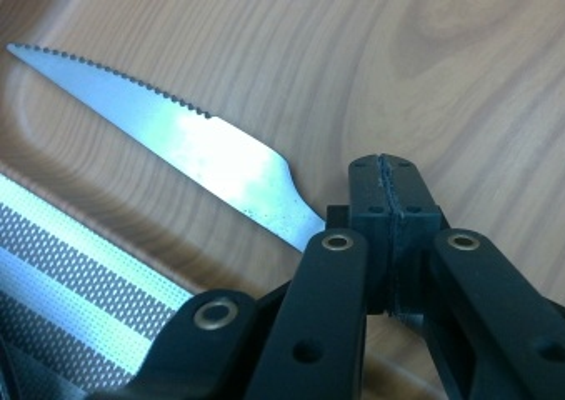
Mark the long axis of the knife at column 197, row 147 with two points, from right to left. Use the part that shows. column 322, row 228 and column 19, row 31
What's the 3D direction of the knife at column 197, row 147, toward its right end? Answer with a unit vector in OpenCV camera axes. x=0.81, y=0.54, z=-0.24
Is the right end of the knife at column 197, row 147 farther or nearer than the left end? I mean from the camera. nearer
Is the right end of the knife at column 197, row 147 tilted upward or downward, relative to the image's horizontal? downward
